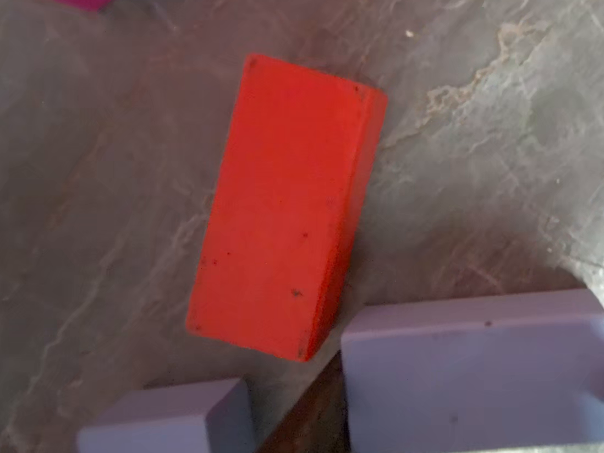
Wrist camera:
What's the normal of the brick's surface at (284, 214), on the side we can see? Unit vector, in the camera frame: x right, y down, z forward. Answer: (-0.43, 0.21, -0.88)
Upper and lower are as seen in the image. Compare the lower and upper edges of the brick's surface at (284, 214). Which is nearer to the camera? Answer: The upper edge.
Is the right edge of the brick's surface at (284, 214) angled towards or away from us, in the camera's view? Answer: Towards us.
